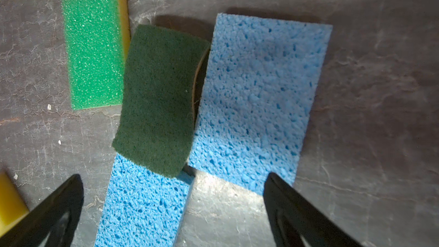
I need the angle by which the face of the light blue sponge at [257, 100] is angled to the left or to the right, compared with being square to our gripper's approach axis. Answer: left by 24 degrees
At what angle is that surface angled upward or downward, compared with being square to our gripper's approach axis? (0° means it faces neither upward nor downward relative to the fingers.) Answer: up by 27 degrees
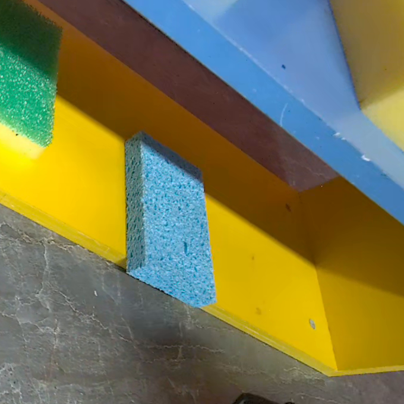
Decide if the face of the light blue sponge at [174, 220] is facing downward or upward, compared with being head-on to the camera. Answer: up
